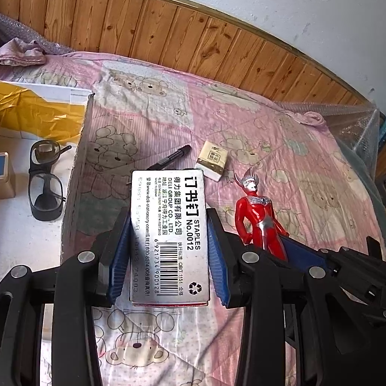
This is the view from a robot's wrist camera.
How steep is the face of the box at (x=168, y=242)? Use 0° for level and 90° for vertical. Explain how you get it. Normal (right, down, forward): (0.09, -0.28, -0.95)
Up: (0.37, -0.53, -0.76)
Result: 24°
